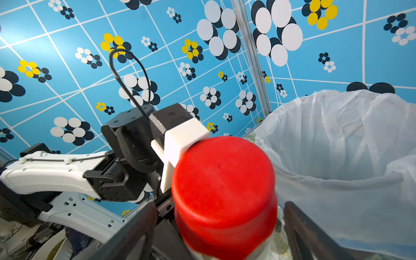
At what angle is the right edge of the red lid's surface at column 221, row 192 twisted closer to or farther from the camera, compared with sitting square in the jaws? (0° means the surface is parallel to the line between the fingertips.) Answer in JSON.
{"direction": "closer", "degrees": 4}
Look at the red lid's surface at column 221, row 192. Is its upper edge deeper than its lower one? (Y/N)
Y
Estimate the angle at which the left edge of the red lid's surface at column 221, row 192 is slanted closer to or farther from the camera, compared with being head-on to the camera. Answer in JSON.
{"direction": "farther", "degrees": 2}
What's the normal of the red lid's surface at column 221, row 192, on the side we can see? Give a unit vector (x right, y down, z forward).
[-0.10, -0.74, -0.67]
